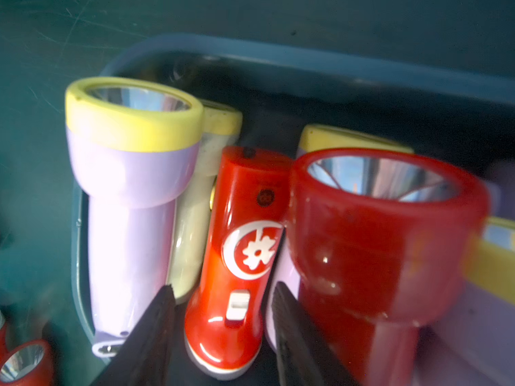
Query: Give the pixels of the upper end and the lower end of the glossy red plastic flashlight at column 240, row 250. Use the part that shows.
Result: column 262, row 149 and column 213, row 377
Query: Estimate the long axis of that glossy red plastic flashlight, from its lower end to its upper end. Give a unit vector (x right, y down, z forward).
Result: [0.22, -0.92, -0.31]
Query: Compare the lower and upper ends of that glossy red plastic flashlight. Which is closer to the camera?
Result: Upper
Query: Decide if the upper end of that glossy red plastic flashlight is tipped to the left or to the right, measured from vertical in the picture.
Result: Right
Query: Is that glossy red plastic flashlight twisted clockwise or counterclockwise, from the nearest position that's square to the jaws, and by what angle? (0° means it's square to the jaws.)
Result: 10 deg CW
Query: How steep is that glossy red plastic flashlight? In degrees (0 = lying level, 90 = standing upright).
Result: 2 deg
